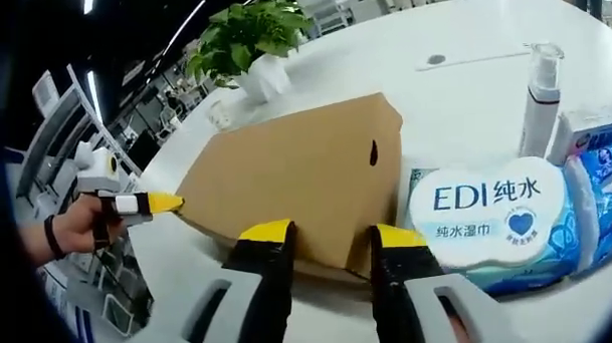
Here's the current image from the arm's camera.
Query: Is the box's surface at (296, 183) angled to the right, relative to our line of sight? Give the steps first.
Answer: Normal (right, down, forward): x=-0.52, y=-0.55, z=-0.66
Result: no
